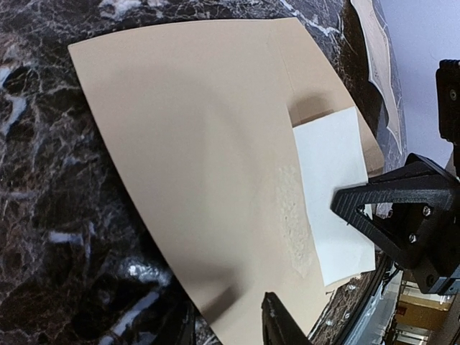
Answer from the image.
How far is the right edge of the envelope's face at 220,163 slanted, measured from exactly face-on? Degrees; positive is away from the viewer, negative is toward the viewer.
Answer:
38
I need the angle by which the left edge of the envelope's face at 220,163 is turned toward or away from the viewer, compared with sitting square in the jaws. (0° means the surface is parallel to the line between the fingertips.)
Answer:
Toward by 40°
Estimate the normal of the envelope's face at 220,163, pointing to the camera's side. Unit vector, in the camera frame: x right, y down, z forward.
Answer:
(0.65, 0.02, -0.76)
